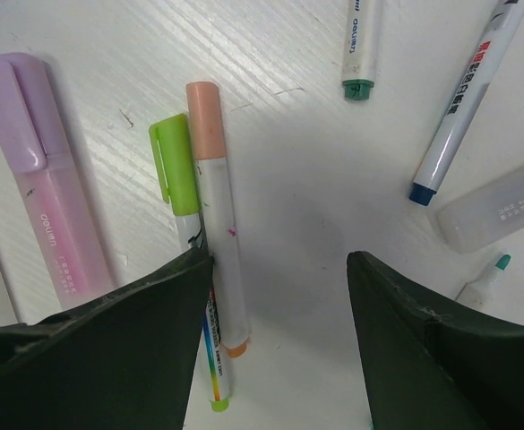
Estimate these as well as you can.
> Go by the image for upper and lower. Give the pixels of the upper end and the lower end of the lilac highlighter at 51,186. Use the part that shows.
10,53 and 87,301
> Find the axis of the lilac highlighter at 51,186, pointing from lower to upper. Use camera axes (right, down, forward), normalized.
[-0.14, -0.95, -0.27]
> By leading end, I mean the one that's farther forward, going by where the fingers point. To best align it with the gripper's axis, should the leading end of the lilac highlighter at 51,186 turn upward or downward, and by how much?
turn it down by 56 deg
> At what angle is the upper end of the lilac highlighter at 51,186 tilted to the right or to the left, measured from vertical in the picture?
left by 17 deg
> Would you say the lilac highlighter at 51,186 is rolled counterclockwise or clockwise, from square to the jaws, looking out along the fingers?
CCW
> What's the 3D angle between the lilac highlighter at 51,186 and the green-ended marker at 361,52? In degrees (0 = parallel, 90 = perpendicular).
11 deg
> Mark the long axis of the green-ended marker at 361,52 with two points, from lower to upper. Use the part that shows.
357,100 and 365,0
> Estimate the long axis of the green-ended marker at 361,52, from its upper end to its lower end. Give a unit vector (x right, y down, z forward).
[-0.03, 0.98, 0.20]
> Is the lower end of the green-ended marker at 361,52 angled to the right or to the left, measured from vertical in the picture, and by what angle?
left by 4 deg
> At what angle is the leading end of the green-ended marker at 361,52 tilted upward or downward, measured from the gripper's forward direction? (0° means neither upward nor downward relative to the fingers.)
up by 51 deg
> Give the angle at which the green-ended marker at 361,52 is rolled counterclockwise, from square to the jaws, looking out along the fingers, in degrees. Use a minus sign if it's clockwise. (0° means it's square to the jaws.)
-3
